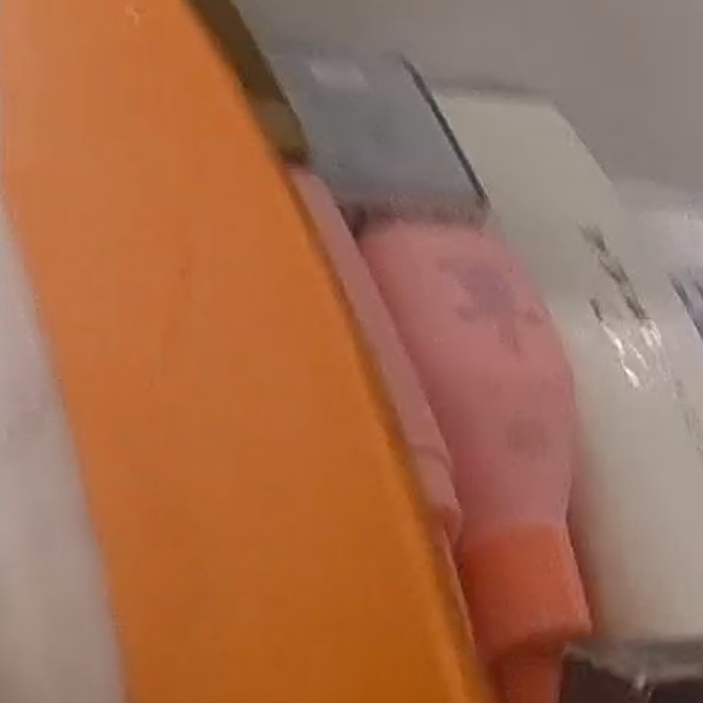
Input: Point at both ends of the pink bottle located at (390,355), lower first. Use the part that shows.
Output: (462,552) and (301,166)
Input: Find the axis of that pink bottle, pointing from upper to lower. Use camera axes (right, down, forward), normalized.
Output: x=0.31, y=0.79, z=-0.52
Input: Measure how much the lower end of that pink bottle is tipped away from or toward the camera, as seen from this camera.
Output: toward the camera by 32°
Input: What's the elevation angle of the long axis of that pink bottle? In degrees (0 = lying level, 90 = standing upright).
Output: 3°
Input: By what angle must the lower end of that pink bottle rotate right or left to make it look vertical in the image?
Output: turn it left by 23°
